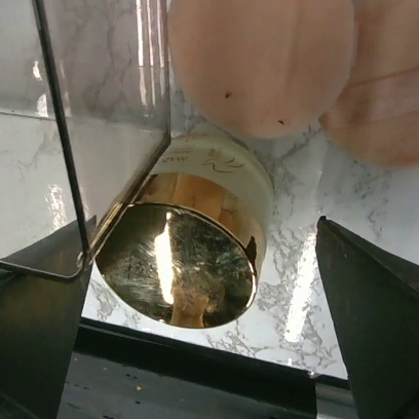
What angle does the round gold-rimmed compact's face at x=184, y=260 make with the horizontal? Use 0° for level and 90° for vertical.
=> 4°
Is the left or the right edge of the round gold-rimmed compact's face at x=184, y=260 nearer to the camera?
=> right
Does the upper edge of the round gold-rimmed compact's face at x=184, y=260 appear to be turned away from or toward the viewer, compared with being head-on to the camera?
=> toward
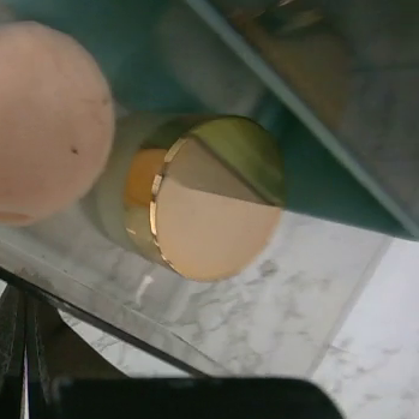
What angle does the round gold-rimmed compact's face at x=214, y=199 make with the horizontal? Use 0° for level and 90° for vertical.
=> 3°
